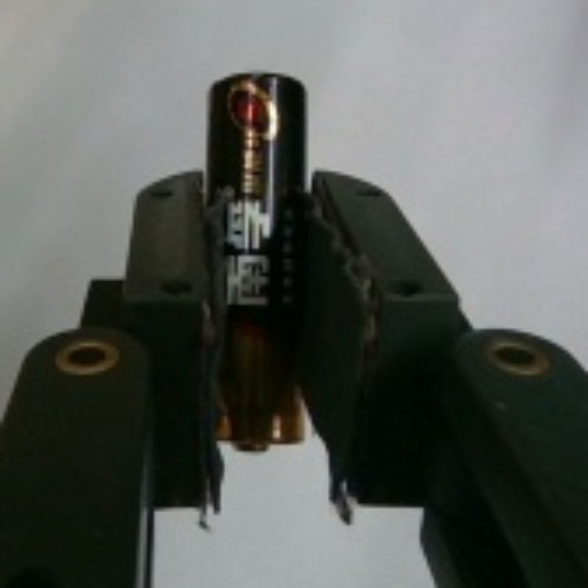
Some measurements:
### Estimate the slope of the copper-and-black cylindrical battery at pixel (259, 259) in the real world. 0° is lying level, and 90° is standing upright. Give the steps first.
Ends: upper (255, 74); lower (262, 450)
Axis, lower to upper (right, down, forward): x=-0.01, y=-1.00, z=-0.08
Up: x=0.20, y=-0.31, z=-0.93
Result: 22 degrees

